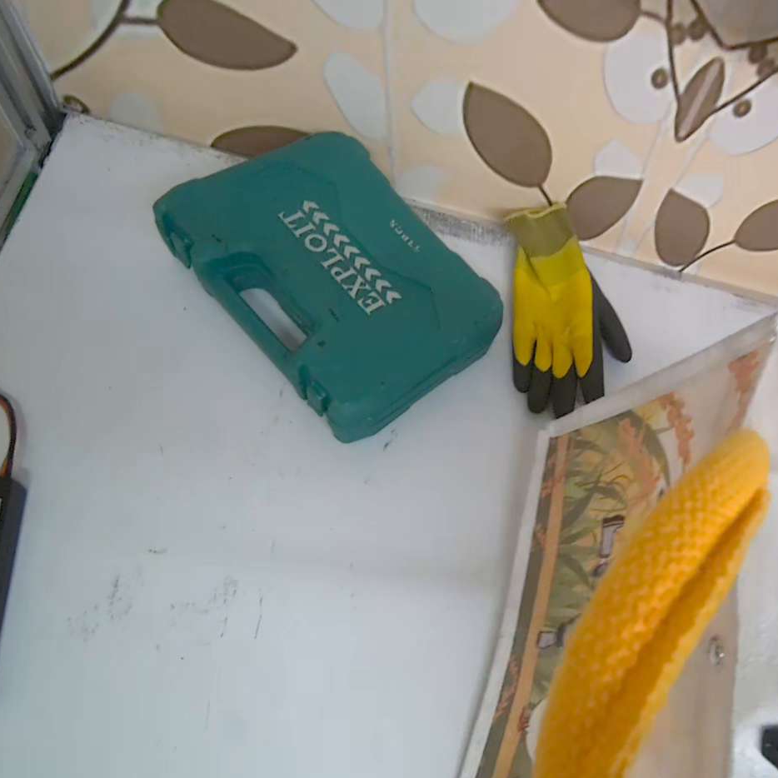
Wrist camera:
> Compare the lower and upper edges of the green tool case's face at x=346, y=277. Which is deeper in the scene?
The upper edge.
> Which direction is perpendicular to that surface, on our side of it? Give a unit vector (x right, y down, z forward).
[0.03, -0.53, -0.85]
